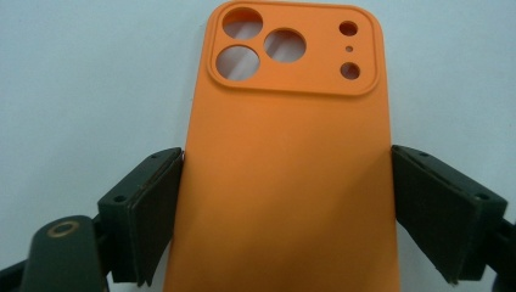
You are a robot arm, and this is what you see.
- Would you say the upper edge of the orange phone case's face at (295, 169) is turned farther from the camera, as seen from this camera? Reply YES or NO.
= YES
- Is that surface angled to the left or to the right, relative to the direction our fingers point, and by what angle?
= Left by 1 degree
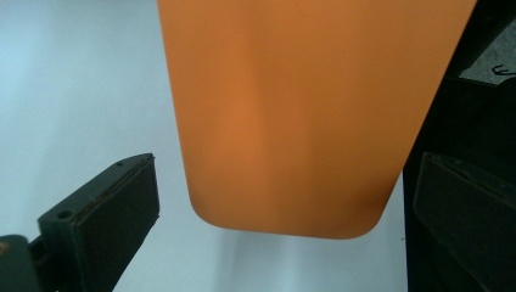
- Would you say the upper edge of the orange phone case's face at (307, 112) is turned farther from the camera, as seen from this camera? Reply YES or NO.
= NO
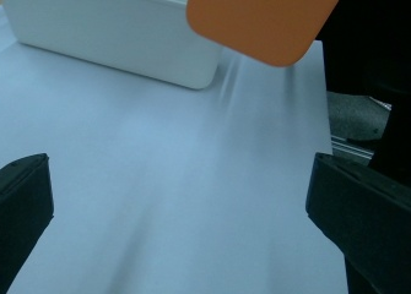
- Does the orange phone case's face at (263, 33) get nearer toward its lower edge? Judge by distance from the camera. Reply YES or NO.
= NO
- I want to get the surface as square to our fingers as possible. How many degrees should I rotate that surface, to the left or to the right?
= Turn it right by 31 degrees
